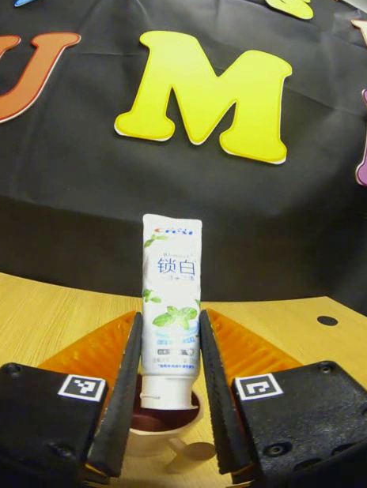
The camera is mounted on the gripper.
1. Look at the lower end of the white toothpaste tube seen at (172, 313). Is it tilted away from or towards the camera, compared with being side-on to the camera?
Towards
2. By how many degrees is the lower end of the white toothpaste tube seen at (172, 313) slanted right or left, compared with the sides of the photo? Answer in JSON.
{"direction": "left", "degrees": 4}
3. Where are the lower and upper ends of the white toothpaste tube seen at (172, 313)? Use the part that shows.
(165, 409) and (179, 215)
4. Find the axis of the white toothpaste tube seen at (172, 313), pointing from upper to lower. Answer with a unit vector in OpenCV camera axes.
x=-0.03, y=0.88, z=-0.48
